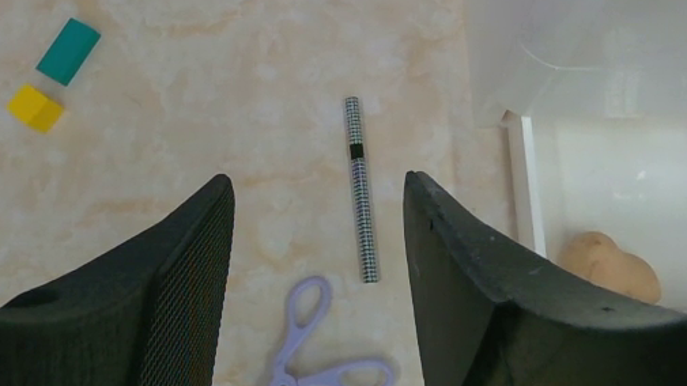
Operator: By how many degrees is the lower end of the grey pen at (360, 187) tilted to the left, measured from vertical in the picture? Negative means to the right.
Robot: -6
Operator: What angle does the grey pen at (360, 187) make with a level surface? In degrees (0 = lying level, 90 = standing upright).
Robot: 1°
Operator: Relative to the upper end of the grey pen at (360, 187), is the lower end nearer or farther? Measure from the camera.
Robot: Nearer
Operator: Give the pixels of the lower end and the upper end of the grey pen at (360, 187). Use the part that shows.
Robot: (370, 282) and (351, 96)
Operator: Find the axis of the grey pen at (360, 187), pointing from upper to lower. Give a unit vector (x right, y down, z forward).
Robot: [0.09, 0.98, -0.17]
